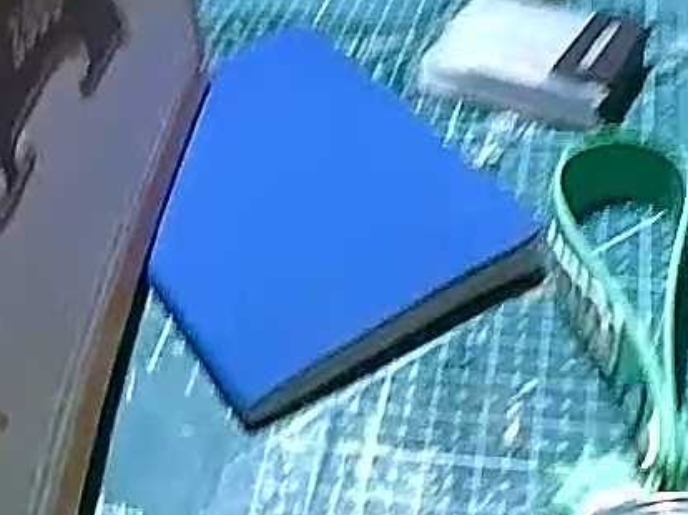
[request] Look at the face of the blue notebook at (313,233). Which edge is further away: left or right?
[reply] The left edge
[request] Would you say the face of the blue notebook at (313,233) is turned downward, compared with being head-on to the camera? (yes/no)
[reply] No
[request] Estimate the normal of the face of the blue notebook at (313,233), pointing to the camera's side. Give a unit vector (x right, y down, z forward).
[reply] [-0.18, -0.71, -0.68]
